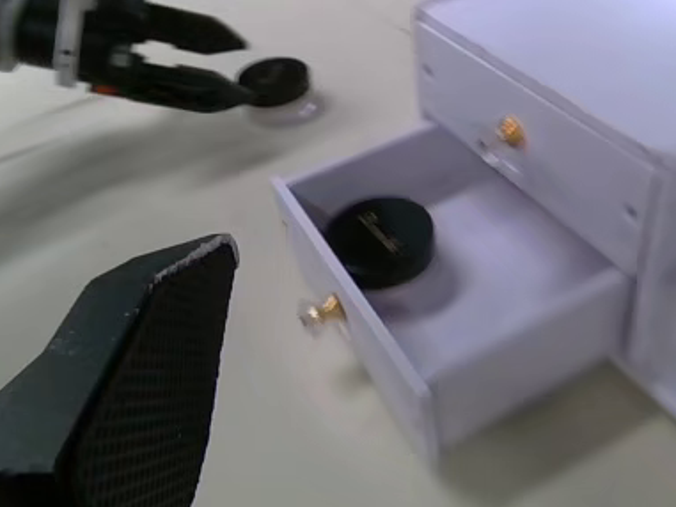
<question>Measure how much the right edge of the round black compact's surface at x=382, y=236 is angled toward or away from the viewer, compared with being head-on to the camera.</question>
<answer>10° toward.</answer>
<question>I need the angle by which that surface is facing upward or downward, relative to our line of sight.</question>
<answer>43° up.</answer>
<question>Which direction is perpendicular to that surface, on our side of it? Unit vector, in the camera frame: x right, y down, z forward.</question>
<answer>x=-0.17, y=-0.66, z=-0.73</answer>
